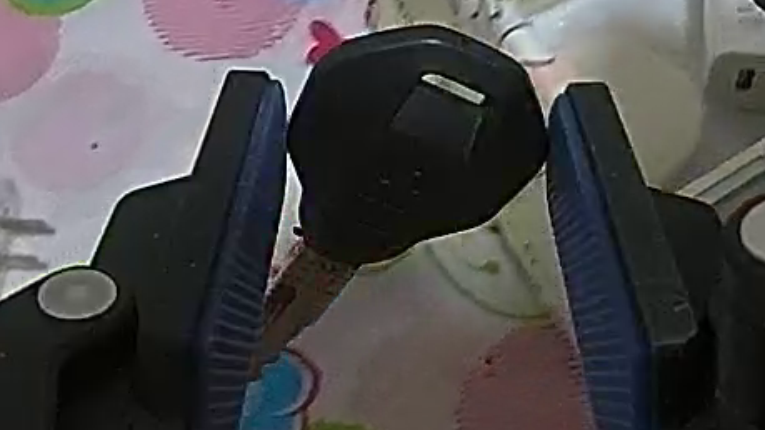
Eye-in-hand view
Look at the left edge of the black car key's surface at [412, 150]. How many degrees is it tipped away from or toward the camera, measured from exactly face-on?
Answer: 3° away
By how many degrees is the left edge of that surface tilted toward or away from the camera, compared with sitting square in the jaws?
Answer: 4° away
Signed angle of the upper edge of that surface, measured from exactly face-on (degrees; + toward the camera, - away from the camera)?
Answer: 15
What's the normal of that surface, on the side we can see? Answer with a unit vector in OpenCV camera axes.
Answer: x=-0.07, y=0.32, z=-0.94
